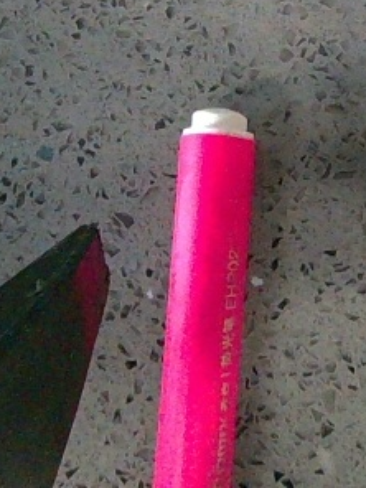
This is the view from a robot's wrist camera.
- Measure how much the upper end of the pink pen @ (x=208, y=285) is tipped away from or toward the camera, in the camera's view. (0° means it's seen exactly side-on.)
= Toward the camera by 7°
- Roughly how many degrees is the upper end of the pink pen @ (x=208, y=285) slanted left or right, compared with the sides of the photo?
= Right by 3°
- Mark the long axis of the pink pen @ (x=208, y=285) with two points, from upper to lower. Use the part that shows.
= (x=217, y=109) and (x=198, y=487)
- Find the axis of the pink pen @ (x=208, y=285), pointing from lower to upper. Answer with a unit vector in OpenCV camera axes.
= x=0.04, y=-1.00, z=-0.05
